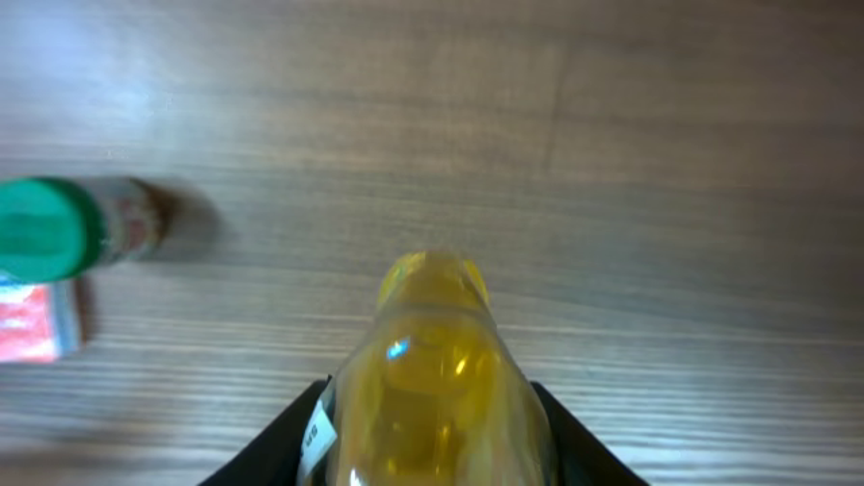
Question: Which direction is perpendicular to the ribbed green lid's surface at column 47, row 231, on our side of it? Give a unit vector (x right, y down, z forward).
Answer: x=0.02, y=0.17, z=-0.99

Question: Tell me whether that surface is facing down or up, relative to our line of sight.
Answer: down

